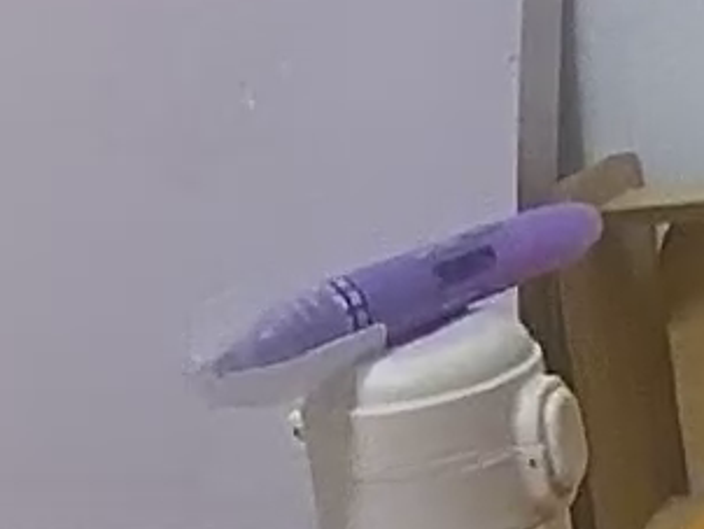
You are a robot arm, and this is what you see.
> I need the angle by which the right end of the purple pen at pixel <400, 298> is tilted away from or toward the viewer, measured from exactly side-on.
43° away
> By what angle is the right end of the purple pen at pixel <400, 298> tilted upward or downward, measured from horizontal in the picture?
23° up
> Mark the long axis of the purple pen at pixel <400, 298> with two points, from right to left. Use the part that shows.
<601, 218> and <202, 385>
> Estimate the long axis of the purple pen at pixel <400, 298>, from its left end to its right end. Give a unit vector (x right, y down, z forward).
x=0.72, y=-0.25, z=0.65
